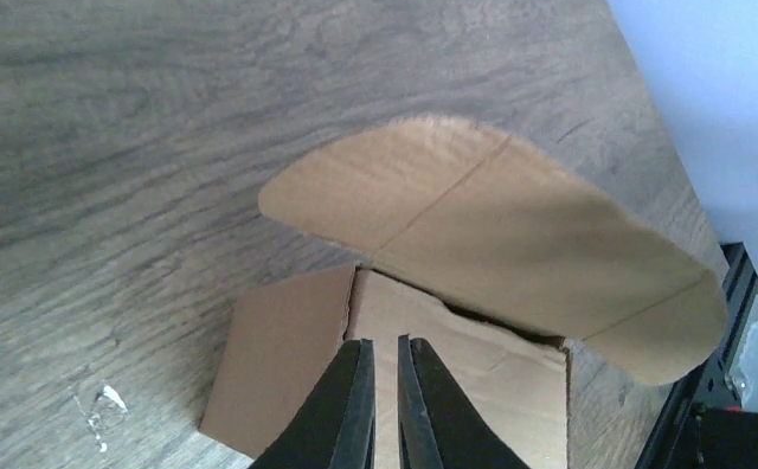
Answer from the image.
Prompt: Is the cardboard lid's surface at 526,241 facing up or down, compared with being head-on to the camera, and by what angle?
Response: Down by 53°.

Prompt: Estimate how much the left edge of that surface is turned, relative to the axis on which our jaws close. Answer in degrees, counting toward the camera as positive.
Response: 3

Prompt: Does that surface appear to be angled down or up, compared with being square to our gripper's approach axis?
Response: Down.

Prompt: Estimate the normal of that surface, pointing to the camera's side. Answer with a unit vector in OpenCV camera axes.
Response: [0.04, 0.77, -0.64]

